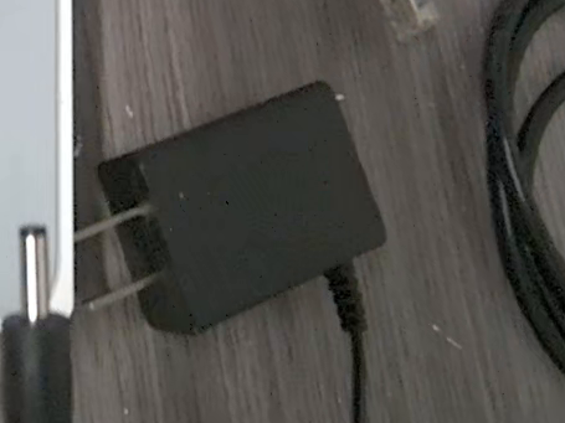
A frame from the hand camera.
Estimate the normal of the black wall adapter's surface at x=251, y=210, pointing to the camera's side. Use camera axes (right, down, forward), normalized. (0.52, -0.06, -0.85)
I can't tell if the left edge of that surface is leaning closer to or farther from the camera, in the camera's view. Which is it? Closer.
